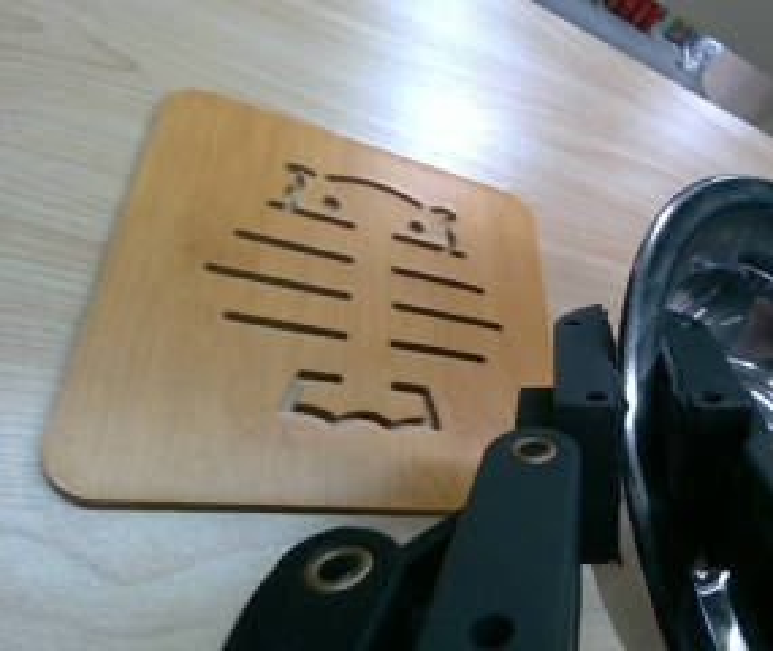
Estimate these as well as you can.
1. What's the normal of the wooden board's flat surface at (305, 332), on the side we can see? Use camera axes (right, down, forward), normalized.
(0.30, -0.51, -0.81)
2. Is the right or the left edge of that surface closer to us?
the left edge
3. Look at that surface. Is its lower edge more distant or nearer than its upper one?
nearer
